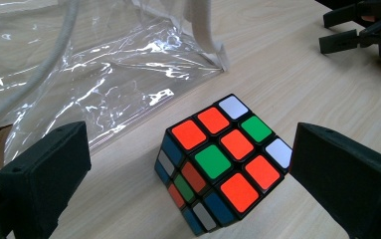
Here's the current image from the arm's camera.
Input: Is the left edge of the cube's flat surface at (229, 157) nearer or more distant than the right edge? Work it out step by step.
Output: Normal (right, down, forward): x=0.24, y=-0.56, z=-0.79
Result: nearer
